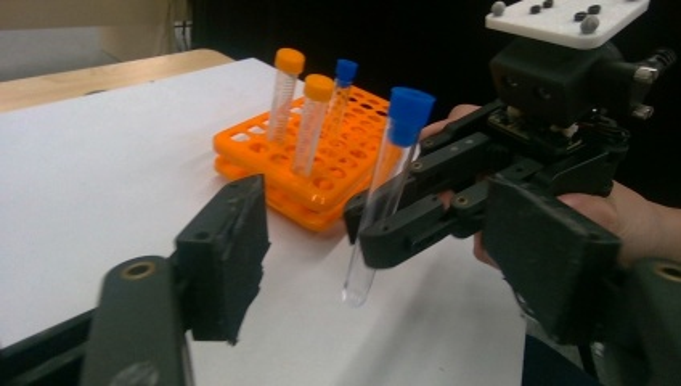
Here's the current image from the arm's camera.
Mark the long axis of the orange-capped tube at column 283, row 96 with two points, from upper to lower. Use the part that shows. column 292, row 48 and column 274, row 141
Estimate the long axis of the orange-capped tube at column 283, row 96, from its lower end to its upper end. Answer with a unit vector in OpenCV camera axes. (0.28, -0.67, -0.69)
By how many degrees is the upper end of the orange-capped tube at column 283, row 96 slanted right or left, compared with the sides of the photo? 11° right
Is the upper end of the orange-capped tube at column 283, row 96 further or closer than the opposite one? closer
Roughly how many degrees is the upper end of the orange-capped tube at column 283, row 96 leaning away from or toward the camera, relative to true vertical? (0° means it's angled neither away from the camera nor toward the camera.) 7° toward the camera
